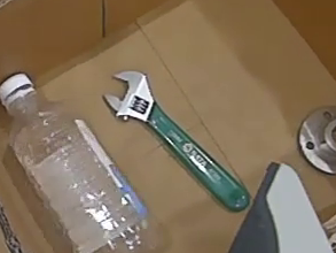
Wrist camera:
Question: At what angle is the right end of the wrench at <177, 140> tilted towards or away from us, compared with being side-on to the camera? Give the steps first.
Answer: Ends: right <246, 208>; left <112, 77>
Axis, left to right (right, down, forward): (0.70, 0.71, -0.10)
Result: towards us by 4°

